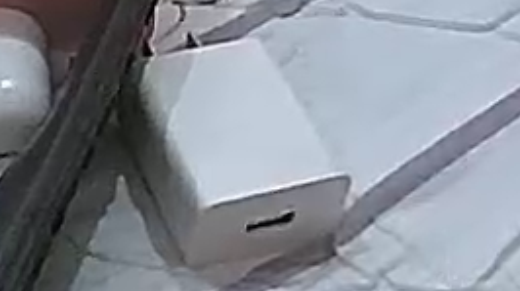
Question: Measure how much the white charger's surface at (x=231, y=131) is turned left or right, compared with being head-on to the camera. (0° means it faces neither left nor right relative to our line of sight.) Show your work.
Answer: Normal (right, down, forward): [0.18, -0.70, -0.69]
Result: 13 deg right.

